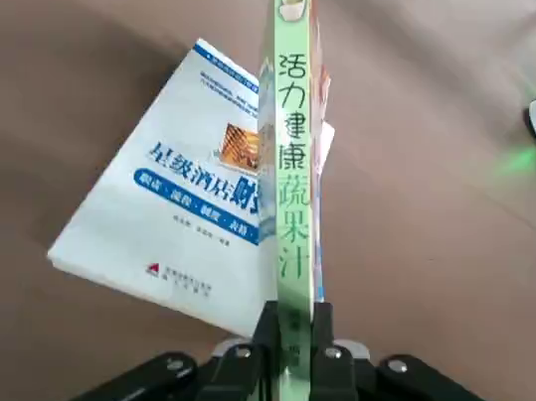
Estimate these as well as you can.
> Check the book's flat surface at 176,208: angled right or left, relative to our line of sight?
right
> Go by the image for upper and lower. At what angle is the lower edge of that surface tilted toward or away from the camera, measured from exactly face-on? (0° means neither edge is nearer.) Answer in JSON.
{"direction": "toward", "degrees": 20}
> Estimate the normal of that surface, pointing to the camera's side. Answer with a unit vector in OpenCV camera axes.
x=0.43, y=-0.36, z=-0.83
